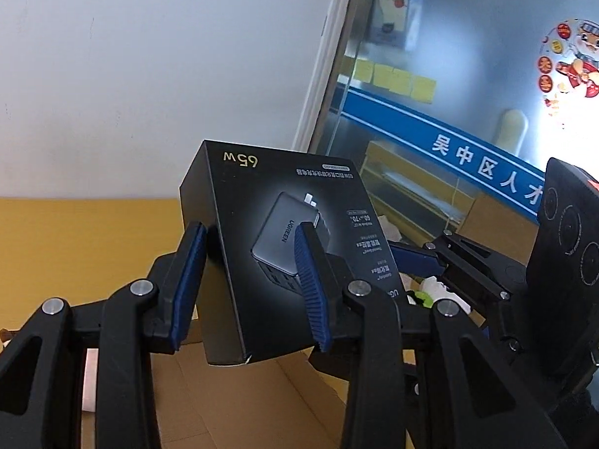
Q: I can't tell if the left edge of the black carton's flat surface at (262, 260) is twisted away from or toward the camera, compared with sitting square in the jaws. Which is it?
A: Toward
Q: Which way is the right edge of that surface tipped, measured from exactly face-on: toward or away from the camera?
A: Away
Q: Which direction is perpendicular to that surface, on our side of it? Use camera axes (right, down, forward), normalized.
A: [0.54, -0.22, -0.82]
